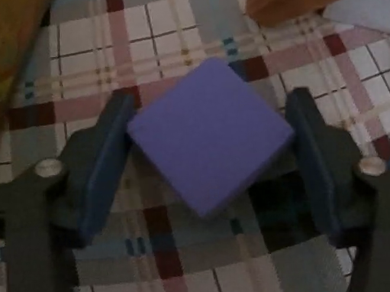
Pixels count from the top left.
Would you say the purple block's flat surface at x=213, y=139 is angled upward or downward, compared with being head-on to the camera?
Upward
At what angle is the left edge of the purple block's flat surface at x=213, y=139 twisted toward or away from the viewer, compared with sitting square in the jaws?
3 deg away from the viewer
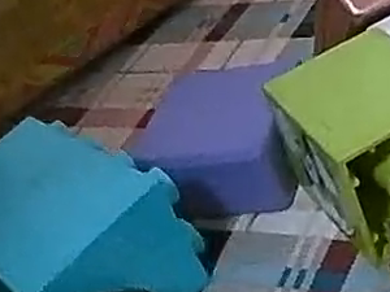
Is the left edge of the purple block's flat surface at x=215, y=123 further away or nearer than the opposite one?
Further away
